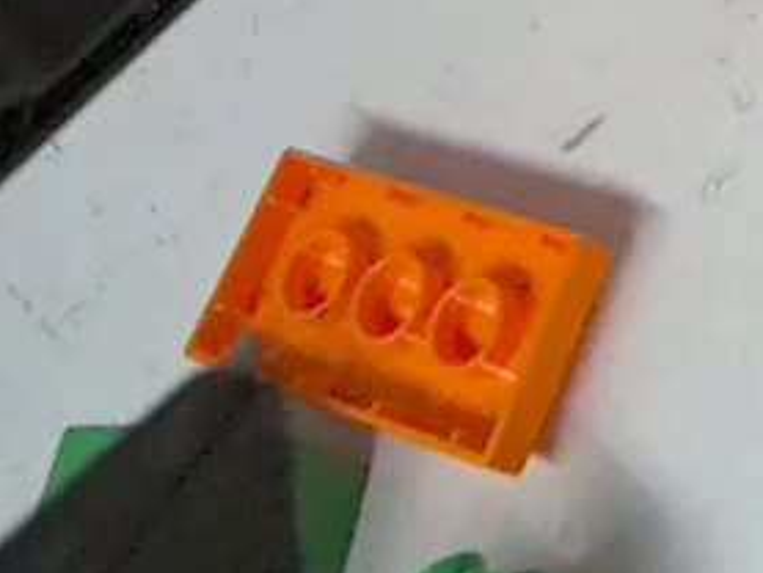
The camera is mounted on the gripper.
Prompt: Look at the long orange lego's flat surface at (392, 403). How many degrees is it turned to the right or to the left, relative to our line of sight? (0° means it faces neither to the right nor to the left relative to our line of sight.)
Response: 38° left

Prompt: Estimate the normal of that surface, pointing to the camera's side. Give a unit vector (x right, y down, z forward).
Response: [-0.61, -0.22, -0.76]

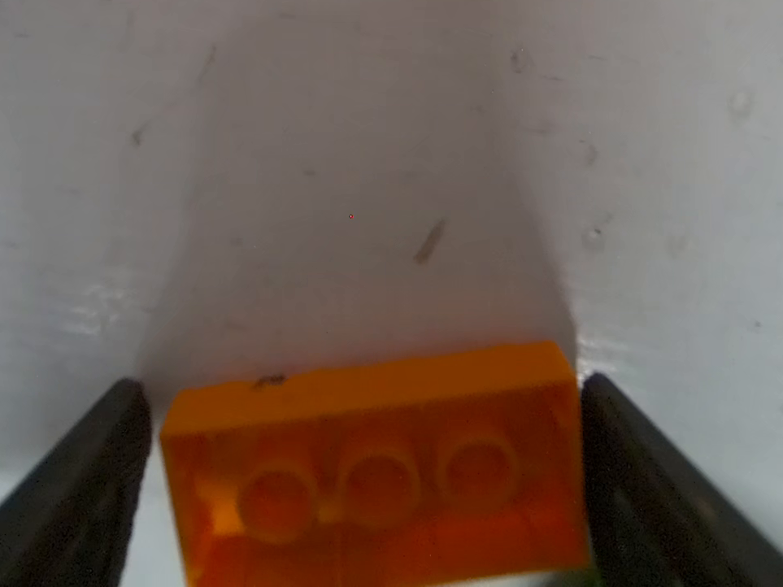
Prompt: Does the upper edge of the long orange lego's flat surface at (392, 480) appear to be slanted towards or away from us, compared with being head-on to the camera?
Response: Towards

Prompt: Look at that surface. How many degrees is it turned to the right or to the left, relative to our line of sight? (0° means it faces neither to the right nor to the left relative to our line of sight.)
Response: 6° right

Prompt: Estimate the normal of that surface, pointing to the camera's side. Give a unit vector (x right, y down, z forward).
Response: [0.09, 0.38, -0.92]

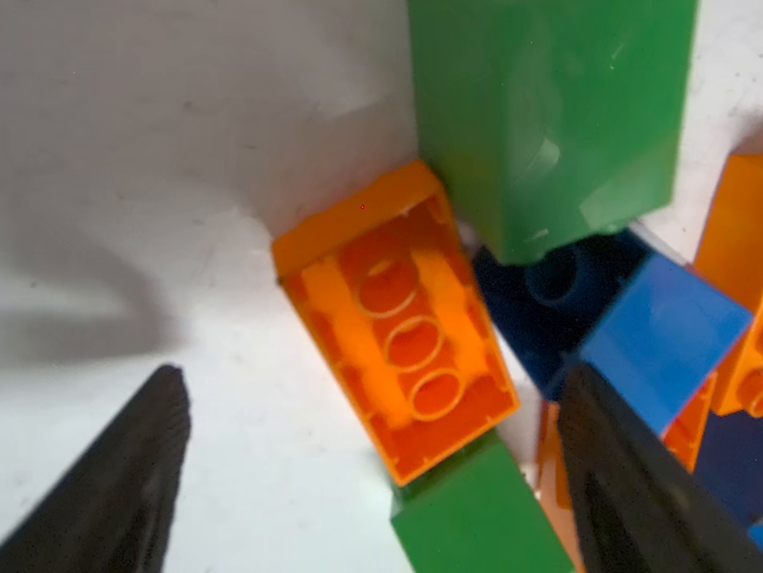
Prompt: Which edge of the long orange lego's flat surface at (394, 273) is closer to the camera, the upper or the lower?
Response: Upper

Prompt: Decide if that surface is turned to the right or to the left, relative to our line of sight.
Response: Right

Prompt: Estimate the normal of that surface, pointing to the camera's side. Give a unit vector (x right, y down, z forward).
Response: [0.37, 0.64, -0.67]

